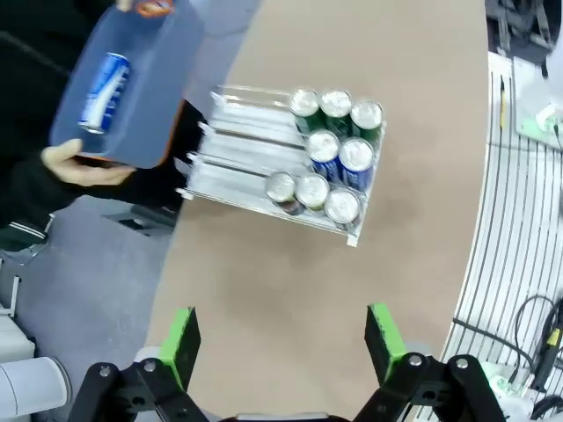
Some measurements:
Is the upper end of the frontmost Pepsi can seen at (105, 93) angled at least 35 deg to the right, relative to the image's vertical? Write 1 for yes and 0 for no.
0

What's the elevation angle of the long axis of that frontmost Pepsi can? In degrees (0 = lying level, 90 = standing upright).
3 deg.

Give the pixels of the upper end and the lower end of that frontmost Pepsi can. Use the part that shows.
(120, 55) and (93, 132)

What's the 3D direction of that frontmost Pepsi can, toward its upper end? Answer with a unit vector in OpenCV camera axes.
(0.19, -0.98, 0.07)

